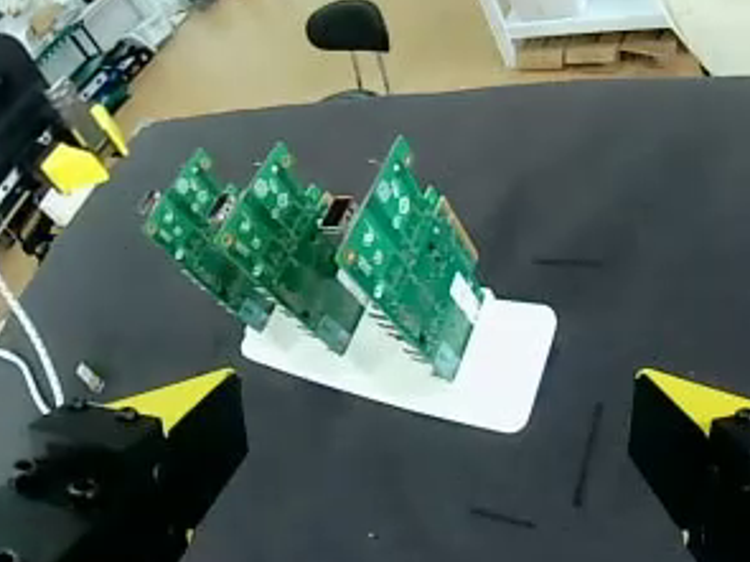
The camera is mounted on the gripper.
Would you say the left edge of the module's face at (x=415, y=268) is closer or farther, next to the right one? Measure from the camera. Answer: closer
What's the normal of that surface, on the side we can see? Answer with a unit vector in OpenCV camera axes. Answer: (0.80, 0.11, -0.59)
